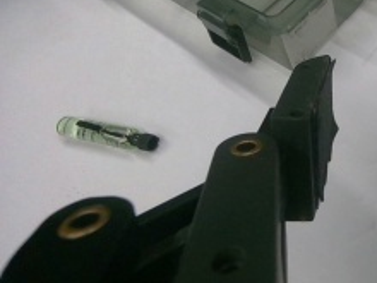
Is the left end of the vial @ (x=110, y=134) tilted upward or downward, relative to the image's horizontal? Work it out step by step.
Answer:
Ends: left (x=57, y=124); right (x=157, y=143)
Result: upward
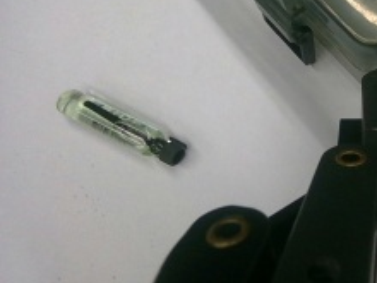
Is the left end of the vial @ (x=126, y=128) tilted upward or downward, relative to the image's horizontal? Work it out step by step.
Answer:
Ends: left (x=60, y=95); right (x=183, y=156)
Result: upward
